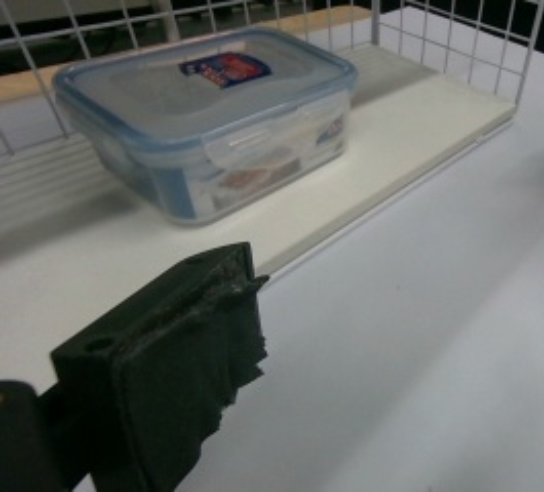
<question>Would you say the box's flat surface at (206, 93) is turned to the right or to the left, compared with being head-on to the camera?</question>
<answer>to the left</answer>
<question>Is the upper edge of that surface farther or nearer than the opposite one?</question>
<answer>farther</answer>
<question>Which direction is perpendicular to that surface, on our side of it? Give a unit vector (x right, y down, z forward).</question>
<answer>x=-0.11, y=-0.70, z=-0.71</answer>
